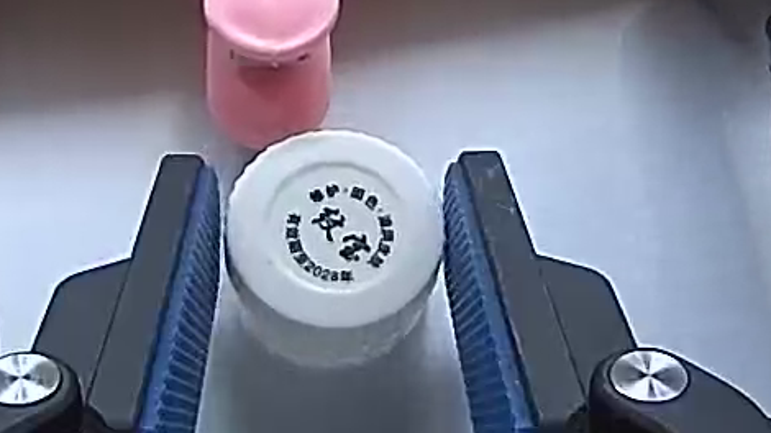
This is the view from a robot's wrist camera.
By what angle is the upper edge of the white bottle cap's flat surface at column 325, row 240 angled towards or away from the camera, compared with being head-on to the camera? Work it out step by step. Normal (right, down, forward): [0.10, -0.29, -0.95]
Result: away from the camera by 16°
